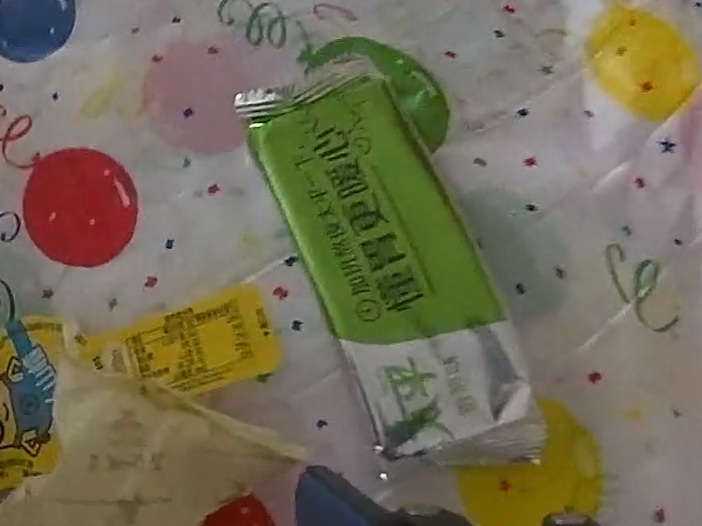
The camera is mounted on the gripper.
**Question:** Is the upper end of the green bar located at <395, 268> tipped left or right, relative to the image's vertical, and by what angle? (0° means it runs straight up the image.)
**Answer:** left by 25 degrees

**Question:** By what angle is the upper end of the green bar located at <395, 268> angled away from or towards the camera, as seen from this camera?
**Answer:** away by 18 degrees

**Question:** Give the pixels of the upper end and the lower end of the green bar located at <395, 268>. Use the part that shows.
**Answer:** <288, 65> and <483, 480>

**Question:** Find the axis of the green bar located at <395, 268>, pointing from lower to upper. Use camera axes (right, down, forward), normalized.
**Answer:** (-0.40, -0.86, 0.31)

